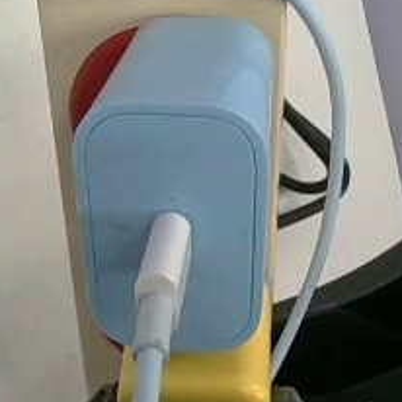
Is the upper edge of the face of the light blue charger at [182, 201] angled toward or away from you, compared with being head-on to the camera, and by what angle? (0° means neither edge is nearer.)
24 degrees toward
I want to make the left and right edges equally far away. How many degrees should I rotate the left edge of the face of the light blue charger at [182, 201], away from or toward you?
turn it 5 degrees toward me
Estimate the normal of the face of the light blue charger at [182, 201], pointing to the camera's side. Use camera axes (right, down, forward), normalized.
[-0.06, 0.41, -0.91]
